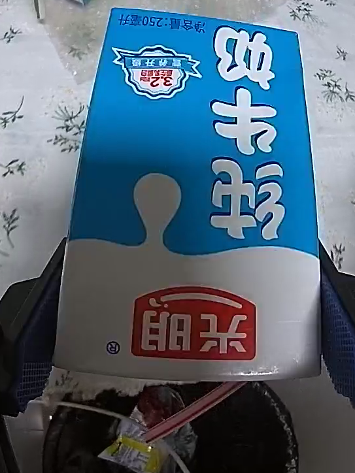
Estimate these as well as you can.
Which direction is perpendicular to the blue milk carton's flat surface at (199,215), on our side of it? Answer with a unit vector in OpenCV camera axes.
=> [0.10, -0.22, -0.97]
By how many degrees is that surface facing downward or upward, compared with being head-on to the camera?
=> 16 degrees up.
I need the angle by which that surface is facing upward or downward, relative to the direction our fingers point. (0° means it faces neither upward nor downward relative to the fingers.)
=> 41 degrees up.
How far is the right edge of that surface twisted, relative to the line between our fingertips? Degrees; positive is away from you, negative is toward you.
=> 6
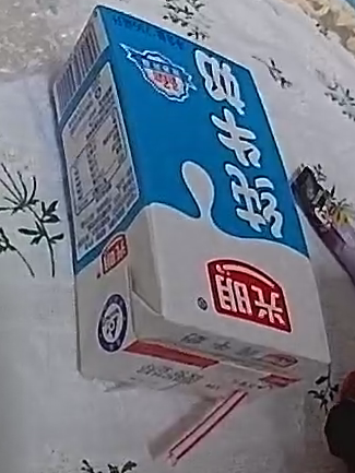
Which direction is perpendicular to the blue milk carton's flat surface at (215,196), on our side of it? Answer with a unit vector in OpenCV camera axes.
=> [0.60, -0.48, -0.64]
